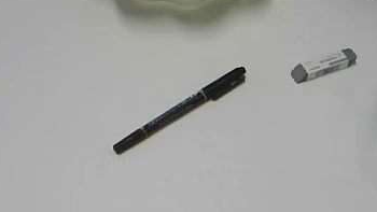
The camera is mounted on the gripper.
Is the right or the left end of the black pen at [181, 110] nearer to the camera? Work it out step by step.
Ends: right [246, 71]; left [114, 150]
Axis, left to right (right, down, forward): [0.80, -0.48, 0.35]
Result: the left end
